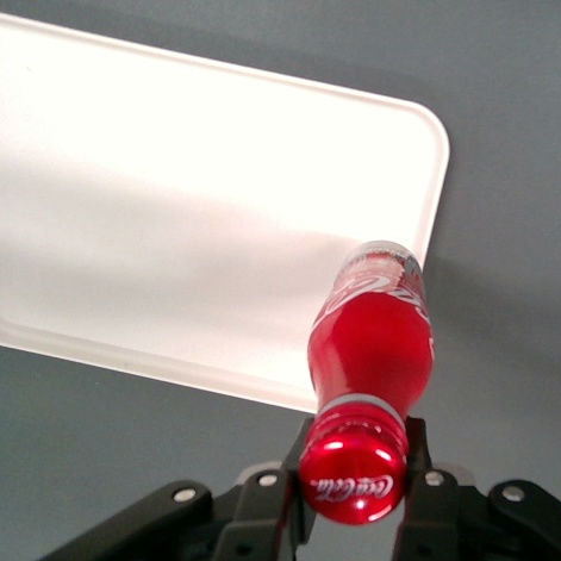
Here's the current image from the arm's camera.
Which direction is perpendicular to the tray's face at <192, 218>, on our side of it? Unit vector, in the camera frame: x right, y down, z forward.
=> x=-0.27, y=0.30, z=-0.92
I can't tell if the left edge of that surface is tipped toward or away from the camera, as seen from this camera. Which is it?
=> Away
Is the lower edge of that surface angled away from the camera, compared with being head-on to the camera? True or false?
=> True
